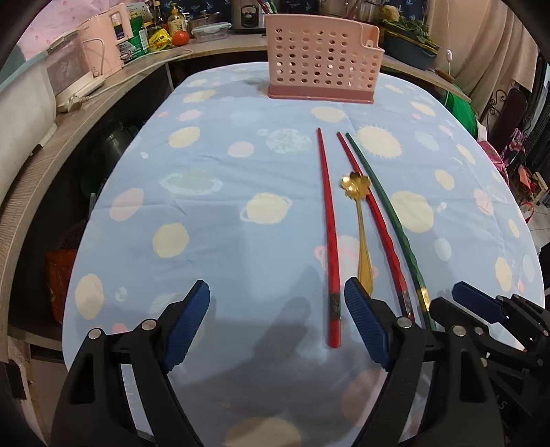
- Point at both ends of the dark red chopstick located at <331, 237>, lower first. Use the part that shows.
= <334, 347> and <318, 128>
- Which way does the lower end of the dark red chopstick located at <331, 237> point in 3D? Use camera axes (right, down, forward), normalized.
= (-0.06, 0.85, -0.52)
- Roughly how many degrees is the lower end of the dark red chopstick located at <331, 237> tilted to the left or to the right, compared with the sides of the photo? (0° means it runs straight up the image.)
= 4 degrees to the right
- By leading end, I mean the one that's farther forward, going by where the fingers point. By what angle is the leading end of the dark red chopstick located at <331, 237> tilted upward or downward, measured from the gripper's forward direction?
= 43 degrees upward
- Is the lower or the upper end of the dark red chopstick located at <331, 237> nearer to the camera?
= the lower end
